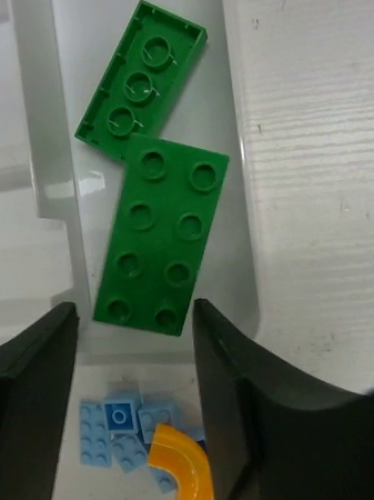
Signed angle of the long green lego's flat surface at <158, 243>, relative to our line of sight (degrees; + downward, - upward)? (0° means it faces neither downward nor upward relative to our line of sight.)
4
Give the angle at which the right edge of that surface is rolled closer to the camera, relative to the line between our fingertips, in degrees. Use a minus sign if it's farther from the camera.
5
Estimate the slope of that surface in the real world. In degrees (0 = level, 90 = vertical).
9 degrees
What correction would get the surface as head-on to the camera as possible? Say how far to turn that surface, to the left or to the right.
turn it right by 4 degrees
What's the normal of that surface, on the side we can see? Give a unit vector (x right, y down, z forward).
(-0.01, 0.09, -1.00)
